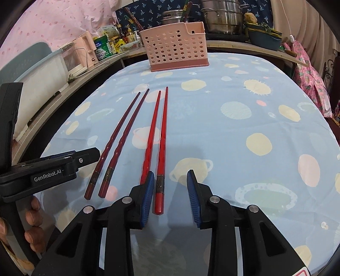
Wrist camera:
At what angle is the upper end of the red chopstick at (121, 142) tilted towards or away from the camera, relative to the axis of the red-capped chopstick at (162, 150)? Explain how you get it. Ends: upper (148, 88); lower (101, 197)
Axis, lower to upper (right, down, forward): [0.12, -0.74, 0.66]
Other ends: upper (167, 86); lower (158, 214)
Other axis, lower to upper: [0.02, -0.73, 0.69]
Result: towards the camera by 4 deg
